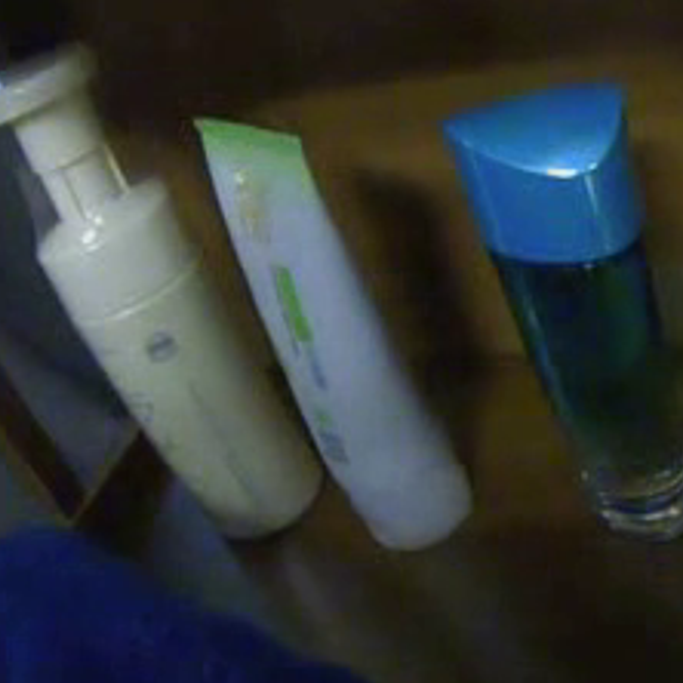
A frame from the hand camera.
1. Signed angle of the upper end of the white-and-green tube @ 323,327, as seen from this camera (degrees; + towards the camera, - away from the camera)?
27
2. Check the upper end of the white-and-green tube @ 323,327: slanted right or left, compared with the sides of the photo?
Left.
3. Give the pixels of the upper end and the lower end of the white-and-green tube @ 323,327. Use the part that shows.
238,106 and 429,543
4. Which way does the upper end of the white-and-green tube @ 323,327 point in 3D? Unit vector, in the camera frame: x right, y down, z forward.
(-0.34, -0.83, -0.45)
